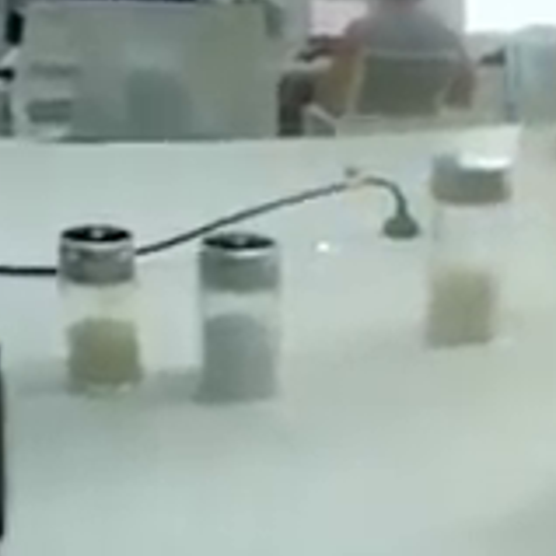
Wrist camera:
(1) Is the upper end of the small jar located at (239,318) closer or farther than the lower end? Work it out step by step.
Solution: Ends: upper (239,233); lower (241,404)
Axis, lower to upper (right, down, forward): [0.01, -0.95, -0.32]
Result: Closer.
